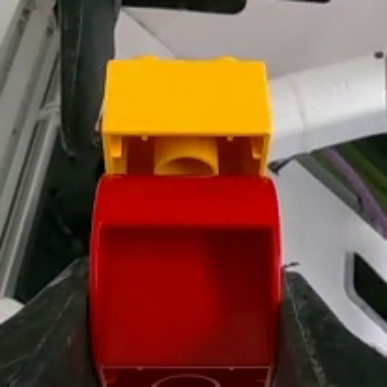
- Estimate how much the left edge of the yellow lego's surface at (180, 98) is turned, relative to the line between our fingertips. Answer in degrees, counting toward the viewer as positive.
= 2
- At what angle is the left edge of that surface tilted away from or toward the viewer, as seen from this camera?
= 0°
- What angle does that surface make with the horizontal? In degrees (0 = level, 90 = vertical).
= 45°
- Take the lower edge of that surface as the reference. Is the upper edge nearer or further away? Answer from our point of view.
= Further away
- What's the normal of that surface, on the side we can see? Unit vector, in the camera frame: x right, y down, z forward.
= [0.01, -0.56, -0.83]
